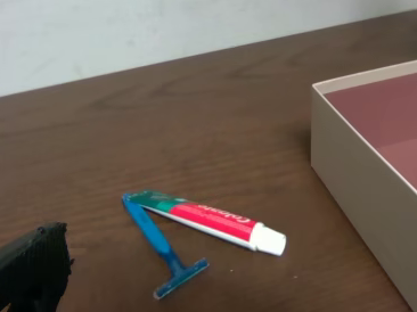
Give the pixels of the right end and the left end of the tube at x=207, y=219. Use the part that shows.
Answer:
x=285, y=246 and x=130, y=192
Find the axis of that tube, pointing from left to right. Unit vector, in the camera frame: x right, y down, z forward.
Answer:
x=0.85, y=0.22, z=-0.48
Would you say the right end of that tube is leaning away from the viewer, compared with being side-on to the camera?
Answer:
No.
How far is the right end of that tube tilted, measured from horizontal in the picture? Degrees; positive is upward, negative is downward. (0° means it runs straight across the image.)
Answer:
-19
